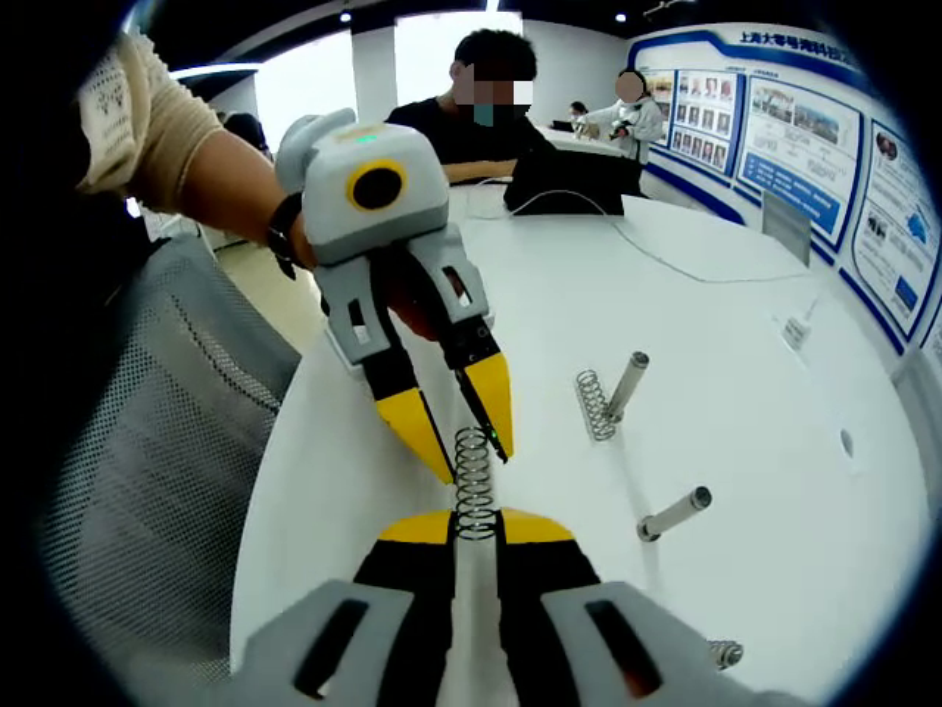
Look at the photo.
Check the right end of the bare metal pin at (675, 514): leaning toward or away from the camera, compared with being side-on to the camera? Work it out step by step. Ends: right (710, 492); left (638, 534)
Axis, left to right (right, down, forward): x=-0.02, y=-0.70, z=-0.71
Result: Toward.
